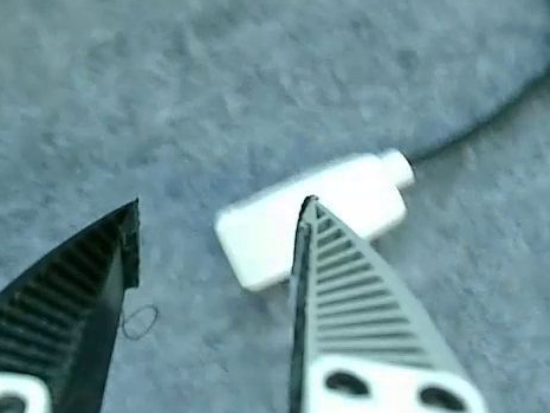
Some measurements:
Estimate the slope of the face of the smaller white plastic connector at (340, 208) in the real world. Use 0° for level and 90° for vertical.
9 degrees
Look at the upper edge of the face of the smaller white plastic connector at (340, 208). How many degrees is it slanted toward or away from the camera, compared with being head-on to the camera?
toward the camera by 8 degrees
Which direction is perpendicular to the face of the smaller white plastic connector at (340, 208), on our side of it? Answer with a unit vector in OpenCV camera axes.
(-0.19, 0.13, -0.97)
